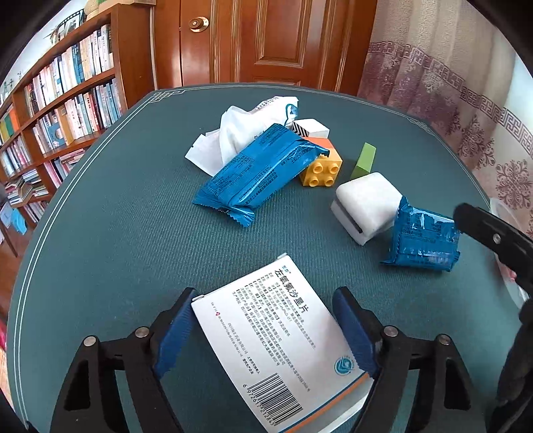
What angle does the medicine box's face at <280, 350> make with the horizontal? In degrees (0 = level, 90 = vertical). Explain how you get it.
Normal (right, down, forward): x=0.03, y=-0.65, z=-0.76
Up: x=0.06, y=-0.62, z=-0.78
Result: 2°
